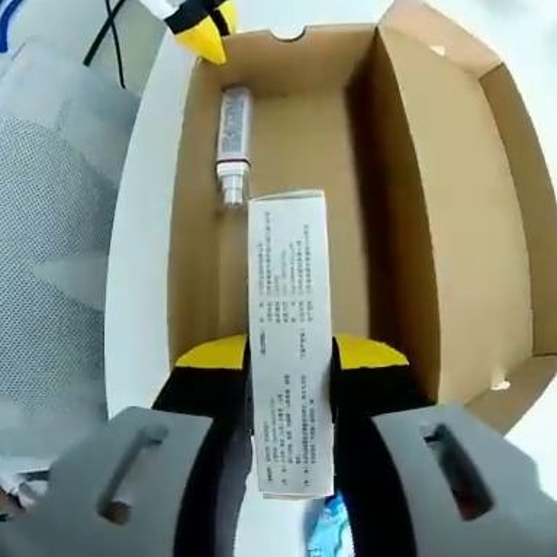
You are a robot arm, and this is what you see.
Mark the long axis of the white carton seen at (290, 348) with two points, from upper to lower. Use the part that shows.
(287, 192) and (294, 498)
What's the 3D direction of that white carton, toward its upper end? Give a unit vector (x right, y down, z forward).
[-0.01, -0.99, 0.10]
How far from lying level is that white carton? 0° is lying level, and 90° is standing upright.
1°.
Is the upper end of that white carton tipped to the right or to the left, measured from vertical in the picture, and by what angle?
1° left.
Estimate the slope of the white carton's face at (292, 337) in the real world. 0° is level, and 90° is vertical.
1°.
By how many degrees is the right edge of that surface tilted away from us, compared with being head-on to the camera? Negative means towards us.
-6
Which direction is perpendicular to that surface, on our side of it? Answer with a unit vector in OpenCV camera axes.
[-0.14, -0.10, -0.98]
